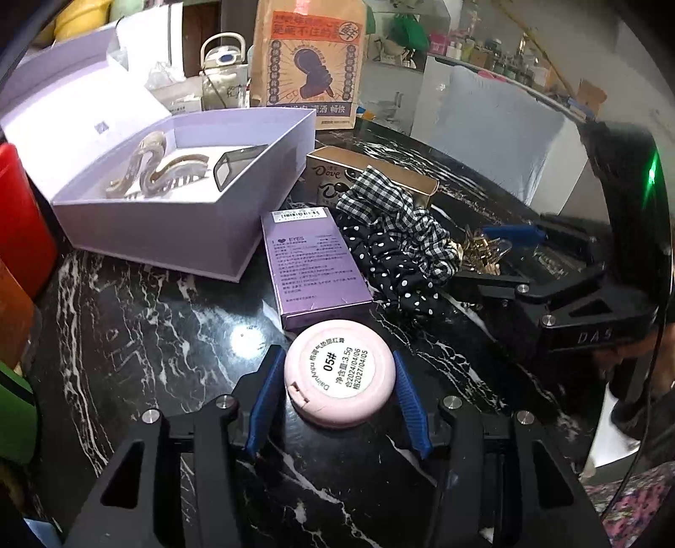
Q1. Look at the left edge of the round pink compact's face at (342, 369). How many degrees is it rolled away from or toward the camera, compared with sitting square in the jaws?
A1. 2 degrees toward

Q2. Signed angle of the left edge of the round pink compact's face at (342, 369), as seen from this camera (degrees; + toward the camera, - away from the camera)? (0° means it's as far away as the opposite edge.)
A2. 4

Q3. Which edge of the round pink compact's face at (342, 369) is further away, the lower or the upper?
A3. upper

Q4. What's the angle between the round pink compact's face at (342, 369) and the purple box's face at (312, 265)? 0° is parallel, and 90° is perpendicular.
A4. 6 degrees

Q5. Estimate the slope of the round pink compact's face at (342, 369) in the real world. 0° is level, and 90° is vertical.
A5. 2 degrees

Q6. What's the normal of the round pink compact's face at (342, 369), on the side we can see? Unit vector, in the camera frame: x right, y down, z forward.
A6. x=0.06, y=-0.66, z=-0.75

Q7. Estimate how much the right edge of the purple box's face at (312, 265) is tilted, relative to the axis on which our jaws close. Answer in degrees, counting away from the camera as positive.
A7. 8

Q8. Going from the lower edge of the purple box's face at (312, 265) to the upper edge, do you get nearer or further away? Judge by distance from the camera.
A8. further away

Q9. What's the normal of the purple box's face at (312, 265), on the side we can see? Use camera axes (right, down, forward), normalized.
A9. x=0.15, y=-0.67, z=-0.73

